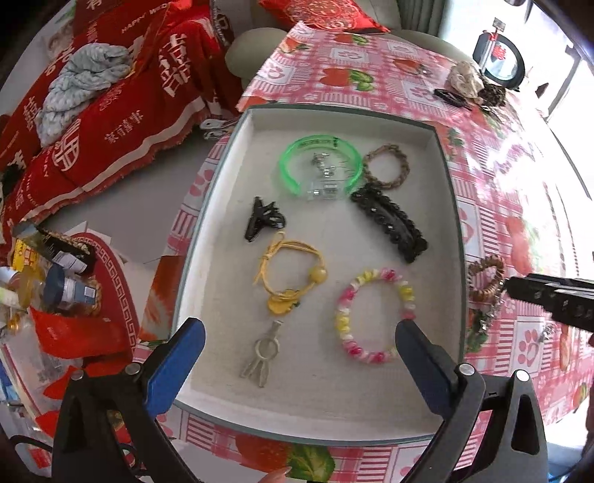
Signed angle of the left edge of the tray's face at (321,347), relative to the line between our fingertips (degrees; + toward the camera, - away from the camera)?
-4
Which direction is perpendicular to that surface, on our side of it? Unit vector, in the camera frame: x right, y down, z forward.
x=-0.07, y=-0.36, z=-0.93
